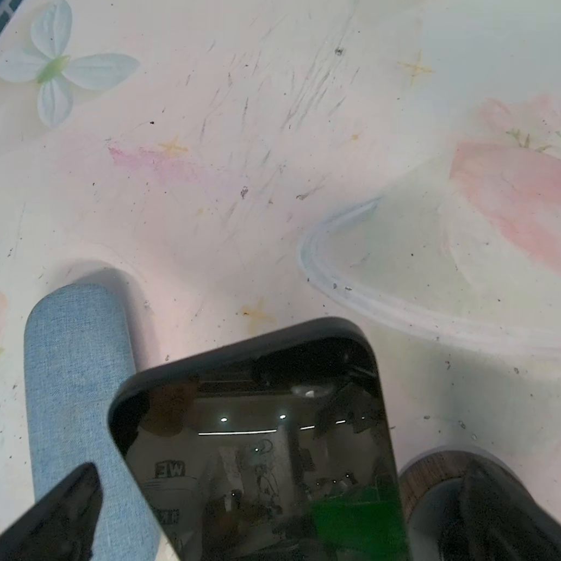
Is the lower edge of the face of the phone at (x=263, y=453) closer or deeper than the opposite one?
Deeper
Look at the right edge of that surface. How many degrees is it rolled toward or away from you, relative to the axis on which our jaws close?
Away by 3°
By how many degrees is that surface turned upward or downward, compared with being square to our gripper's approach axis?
Up by 7°
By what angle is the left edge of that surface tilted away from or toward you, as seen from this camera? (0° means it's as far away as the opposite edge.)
Toward by 2°
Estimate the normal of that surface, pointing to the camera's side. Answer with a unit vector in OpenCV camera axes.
x=0.07, y=0.37, z=-0.93
